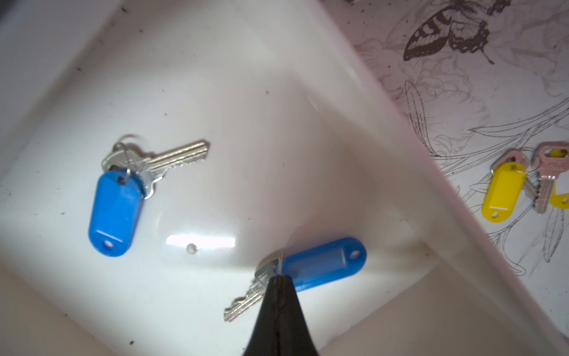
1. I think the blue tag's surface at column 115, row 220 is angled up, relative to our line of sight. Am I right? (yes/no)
no
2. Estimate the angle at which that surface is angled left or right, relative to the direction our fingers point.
right by 1°
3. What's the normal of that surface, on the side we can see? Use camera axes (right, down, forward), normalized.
(0.04, 0.33, -0.94)
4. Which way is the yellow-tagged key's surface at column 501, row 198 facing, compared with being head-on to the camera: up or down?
down
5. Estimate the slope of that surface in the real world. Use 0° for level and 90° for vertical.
5°
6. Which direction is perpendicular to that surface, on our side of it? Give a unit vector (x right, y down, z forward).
(-0.09, 0.28, -0.96)
